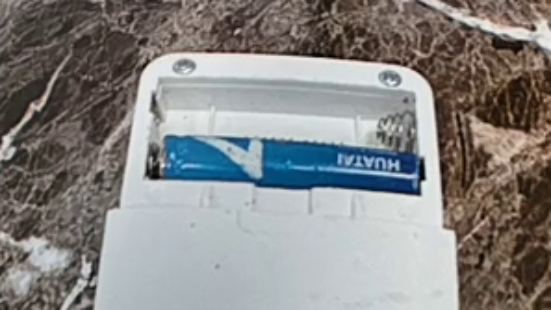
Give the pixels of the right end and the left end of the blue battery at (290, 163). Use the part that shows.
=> (420, 176) and (160, 158)
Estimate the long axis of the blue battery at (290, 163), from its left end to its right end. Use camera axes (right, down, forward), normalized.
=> (1.00, 0.06, 0.00)
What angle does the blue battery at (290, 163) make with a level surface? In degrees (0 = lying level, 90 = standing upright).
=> 11°
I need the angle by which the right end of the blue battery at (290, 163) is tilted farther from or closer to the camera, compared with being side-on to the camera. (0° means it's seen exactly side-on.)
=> 2° farther from the camera
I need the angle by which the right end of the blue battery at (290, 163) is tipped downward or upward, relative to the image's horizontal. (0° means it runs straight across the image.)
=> 4° downward
